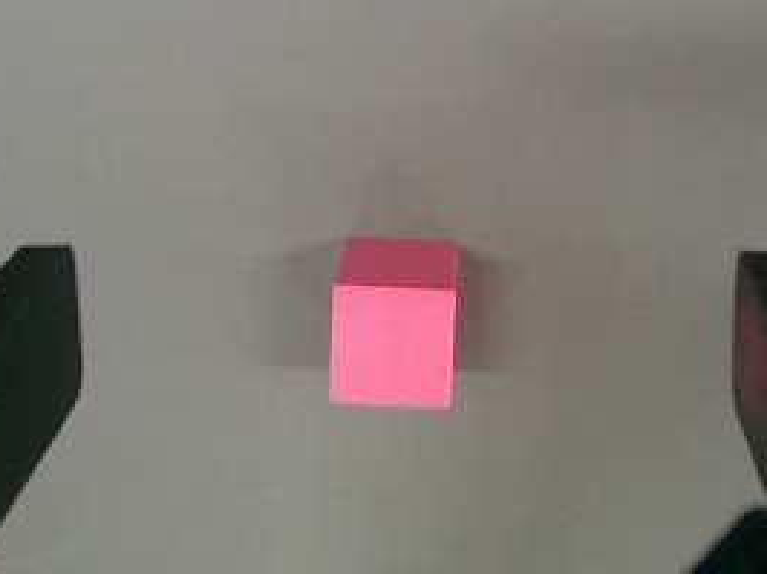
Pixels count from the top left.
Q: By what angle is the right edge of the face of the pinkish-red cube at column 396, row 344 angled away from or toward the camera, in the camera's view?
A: 0°
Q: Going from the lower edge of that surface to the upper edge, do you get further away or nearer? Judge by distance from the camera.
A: nearer
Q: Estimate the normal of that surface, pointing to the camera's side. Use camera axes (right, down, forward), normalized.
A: (-0.02, 0.41, -0.91)
